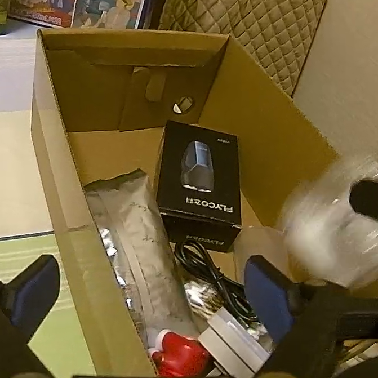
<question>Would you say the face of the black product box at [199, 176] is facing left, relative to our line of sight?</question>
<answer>No</answer>
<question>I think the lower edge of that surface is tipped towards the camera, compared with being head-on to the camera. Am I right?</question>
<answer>Yes</answer>
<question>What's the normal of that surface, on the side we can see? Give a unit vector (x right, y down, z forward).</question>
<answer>(0.27, -0.67, -0.70)</answer>
